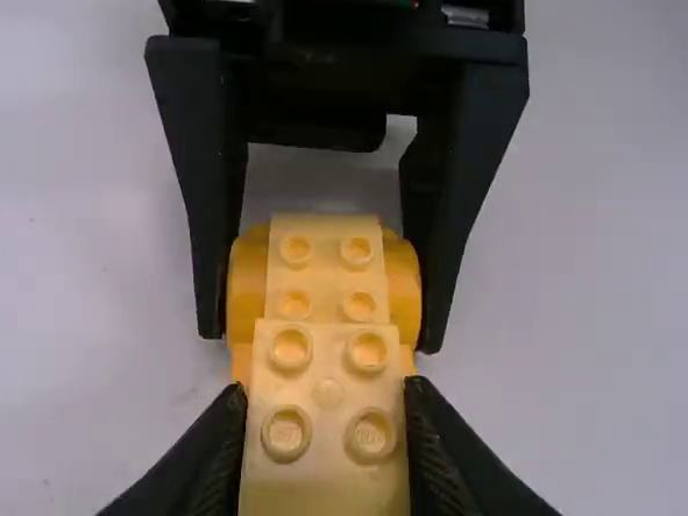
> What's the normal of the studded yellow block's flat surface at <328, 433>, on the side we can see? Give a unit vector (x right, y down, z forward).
[0.14, -0.52, -0.84]
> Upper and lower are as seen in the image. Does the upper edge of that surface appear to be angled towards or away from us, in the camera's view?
away from us
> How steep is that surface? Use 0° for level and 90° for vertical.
3 degrees
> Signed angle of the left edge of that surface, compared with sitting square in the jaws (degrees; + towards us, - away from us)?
6
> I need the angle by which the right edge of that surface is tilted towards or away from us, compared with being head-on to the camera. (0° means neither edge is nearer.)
6 degrees away from us
